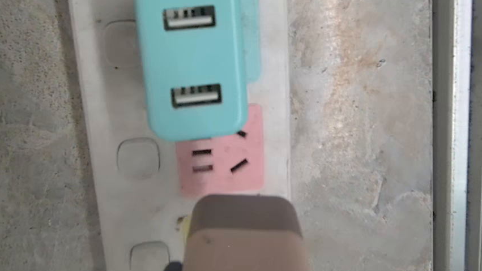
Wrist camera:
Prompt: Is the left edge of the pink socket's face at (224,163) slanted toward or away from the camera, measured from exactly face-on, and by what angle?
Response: 6 degrees toward

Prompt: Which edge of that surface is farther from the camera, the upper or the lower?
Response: lower

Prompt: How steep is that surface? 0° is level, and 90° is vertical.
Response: 1 degree

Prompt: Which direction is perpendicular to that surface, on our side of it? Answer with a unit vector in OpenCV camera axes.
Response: [0.13, 0.39, -0.91]

